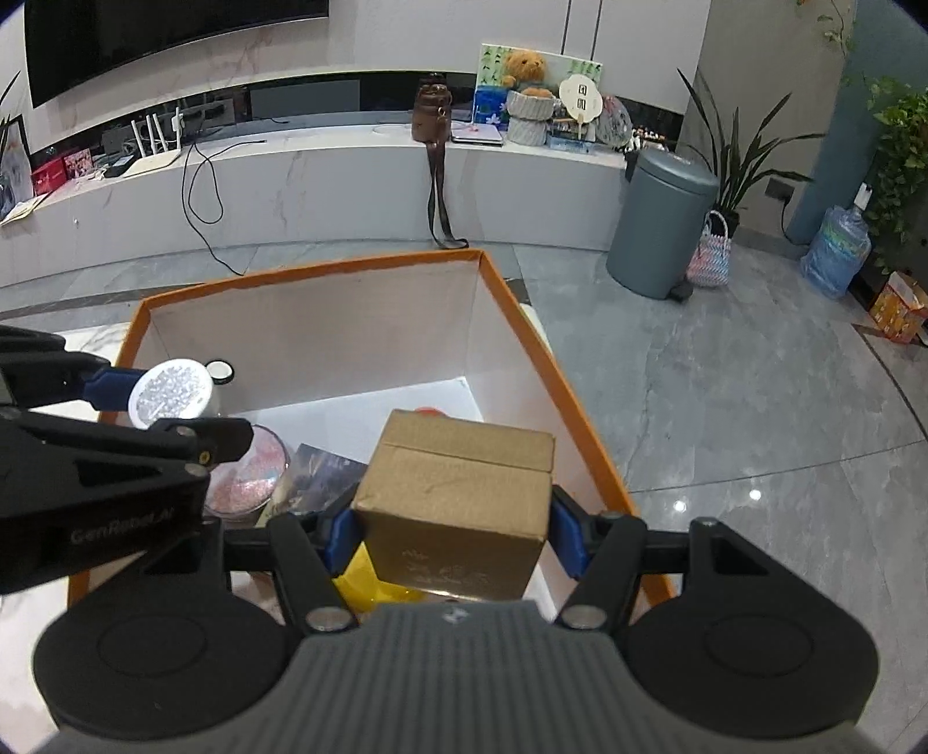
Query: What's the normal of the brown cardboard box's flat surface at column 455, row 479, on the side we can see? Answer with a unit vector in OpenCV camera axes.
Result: x=0.00, y=-0.73, z=-0.68
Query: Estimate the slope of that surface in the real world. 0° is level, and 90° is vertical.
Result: 7 degrees
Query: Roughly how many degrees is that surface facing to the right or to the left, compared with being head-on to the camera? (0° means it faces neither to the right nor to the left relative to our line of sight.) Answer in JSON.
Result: {"direction": "left", "degrees": 1}
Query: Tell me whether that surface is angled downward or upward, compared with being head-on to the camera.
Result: up
